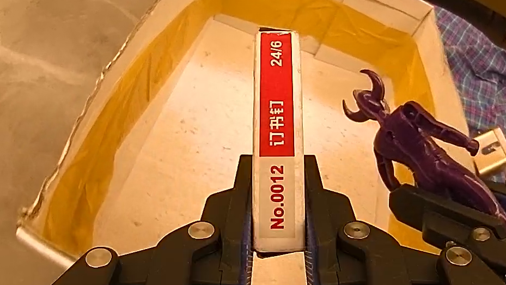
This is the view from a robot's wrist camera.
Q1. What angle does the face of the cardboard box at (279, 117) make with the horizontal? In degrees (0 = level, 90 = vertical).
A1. 24°.

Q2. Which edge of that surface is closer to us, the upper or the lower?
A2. Lower.

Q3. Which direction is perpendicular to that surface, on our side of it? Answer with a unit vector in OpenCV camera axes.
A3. [-0.03, -0.20, -0.98]

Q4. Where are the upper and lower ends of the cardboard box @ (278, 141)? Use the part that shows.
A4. (276, 28) and (279, 253)

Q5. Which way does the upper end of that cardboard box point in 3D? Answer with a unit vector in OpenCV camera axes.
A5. [0.01, -0.98, 0.18]

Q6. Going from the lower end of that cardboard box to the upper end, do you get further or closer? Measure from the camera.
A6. Further.

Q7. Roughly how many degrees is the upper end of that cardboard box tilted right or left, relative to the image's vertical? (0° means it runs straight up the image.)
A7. Left by 1°.

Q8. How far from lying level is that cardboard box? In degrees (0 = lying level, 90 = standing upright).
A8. 20°.

